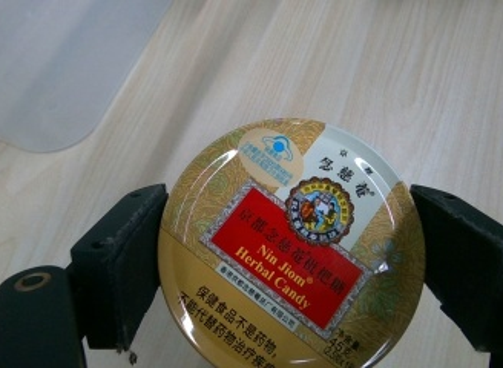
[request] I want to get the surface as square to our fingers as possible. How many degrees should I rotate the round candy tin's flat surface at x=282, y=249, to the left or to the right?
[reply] Turn it to the left by 1 degree.
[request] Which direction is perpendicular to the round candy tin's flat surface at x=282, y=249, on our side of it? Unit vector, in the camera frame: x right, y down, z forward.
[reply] x=0.00, y=-0.13, z=-0.99
